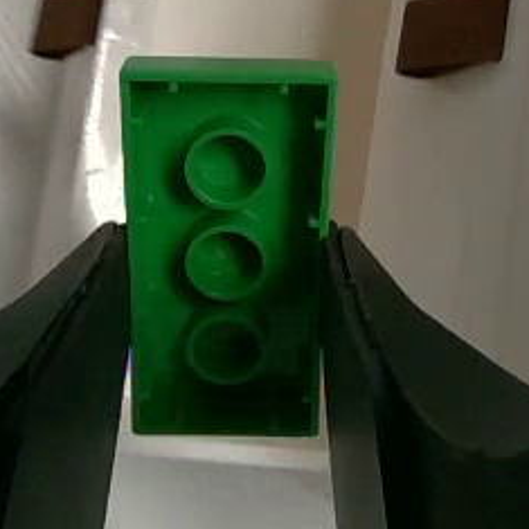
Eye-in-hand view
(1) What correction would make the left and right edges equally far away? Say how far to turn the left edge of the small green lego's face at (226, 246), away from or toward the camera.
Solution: Turn it away from the camera by 1°
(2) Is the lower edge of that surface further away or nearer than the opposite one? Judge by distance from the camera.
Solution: Further away
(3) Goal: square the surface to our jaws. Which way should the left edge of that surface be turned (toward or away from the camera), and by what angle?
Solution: Turn it away from the camera by 4°
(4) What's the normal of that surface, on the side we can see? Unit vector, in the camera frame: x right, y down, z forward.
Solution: [0.06, 0.43, -0.90]
